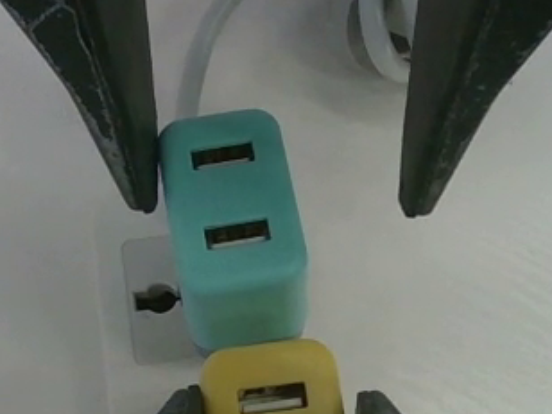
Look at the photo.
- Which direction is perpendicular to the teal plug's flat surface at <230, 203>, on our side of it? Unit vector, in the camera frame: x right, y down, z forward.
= [-0.01, -0.44, -0.90]
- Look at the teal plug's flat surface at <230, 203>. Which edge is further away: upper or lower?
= upper
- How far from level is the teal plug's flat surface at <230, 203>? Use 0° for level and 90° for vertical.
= 1°
